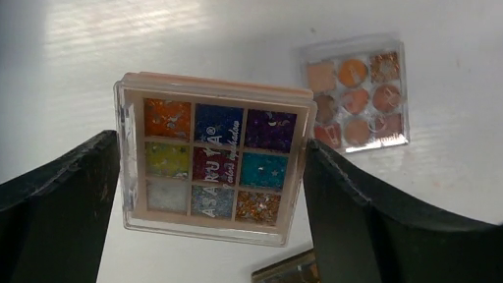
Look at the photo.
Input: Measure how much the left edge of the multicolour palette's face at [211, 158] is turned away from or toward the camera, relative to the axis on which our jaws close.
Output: away from the camera by 6 degrees
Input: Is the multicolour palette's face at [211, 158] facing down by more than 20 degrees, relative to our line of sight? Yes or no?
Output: yes
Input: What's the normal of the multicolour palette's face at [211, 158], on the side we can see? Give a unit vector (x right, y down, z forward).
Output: [-0.06, 0.56, -0.83]
